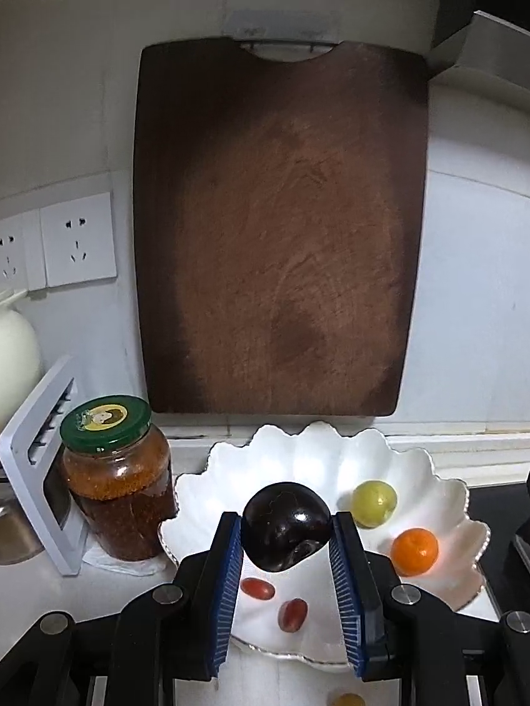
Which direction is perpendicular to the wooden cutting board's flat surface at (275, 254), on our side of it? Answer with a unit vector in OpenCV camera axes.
[-0.01, 0.35, -0.94]
